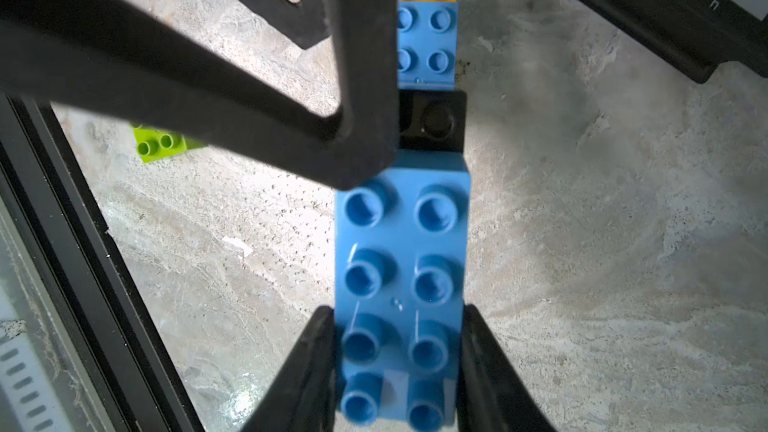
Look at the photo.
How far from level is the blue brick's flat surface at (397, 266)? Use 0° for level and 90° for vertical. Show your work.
Normal (right, down, forward): x=-0.06, y=0.31, z=-0.95
Up: x=-0.11, y=0.34, z=-0.93
Result: 3 degrees

